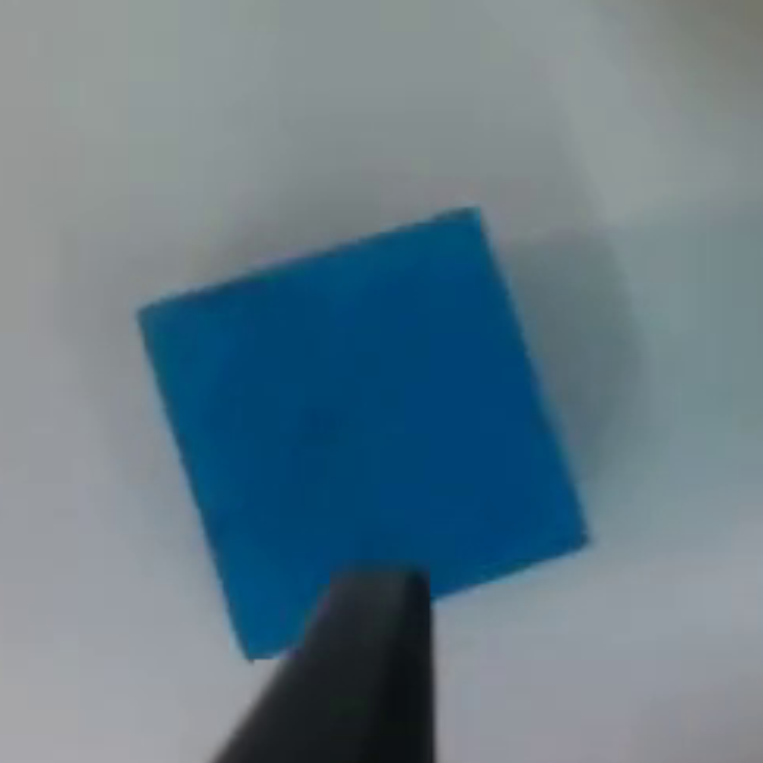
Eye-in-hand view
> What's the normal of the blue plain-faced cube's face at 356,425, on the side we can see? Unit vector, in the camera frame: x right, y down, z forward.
[0.04, -0.14, -0.99]
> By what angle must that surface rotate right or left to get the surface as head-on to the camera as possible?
Turn it 2° left
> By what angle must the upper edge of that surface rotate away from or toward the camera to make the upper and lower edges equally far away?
Turn it 7° toward the camera
